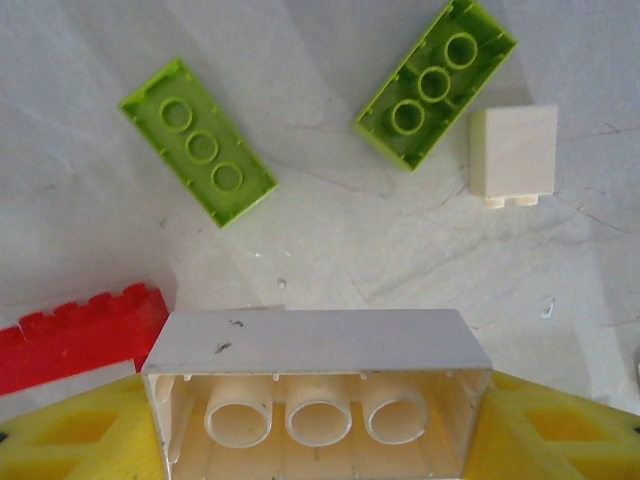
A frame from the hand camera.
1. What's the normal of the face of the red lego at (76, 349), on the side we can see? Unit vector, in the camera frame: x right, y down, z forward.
(0.10, 0.18, -0.98)
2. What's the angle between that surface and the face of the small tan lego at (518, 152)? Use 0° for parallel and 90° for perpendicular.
1 deg
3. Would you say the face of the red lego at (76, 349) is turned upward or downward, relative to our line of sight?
down
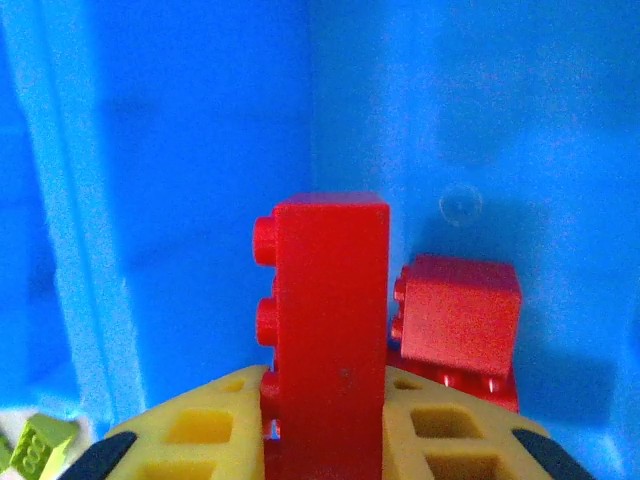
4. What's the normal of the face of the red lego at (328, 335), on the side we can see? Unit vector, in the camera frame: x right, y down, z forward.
(-0.02, 0.14, -0.99)
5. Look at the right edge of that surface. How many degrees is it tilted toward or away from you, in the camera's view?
0 deg
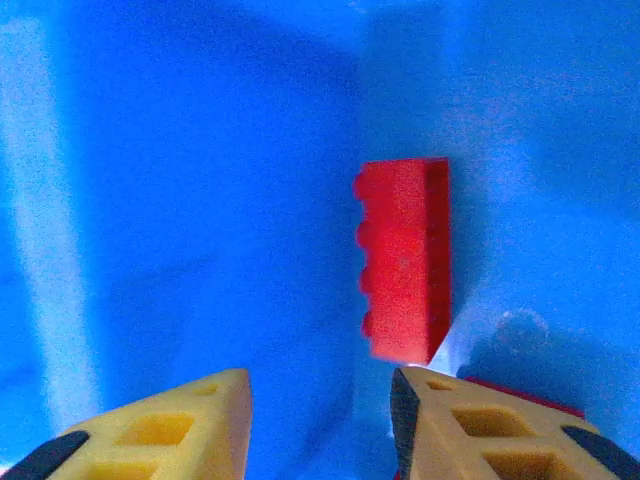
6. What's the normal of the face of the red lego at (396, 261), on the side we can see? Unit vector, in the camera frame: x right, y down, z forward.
(-0.53, 0.15, -0.84)
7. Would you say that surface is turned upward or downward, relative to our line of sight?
down
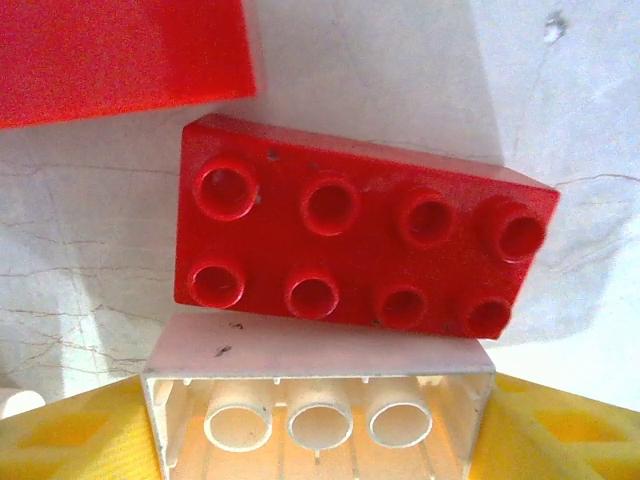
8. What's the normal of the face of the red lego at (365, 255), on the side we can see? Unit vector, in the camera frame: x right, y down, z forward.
(0.09, 0.39, -0.92)
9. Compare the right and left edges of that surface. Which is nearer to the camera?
left
